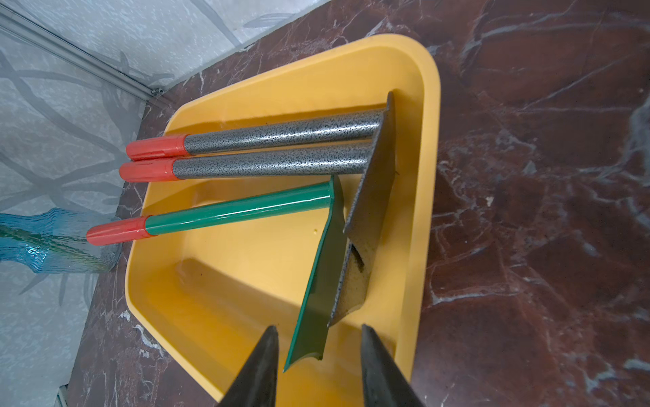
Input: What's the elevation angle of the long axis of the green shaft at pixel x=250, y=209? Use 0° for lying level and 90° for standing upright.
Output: 14°
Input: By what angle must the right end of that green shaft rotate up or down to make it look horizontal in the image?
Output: Turn it 10° down
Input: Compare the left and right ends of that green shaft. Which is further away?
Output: Left
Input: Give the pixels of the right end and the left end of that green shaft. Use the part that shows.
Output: x=334, y=193 and x=145, y=228
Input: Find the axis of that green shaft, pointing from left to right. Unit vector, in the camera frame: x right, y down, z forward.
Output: (0.95, -0.15, -0.27)
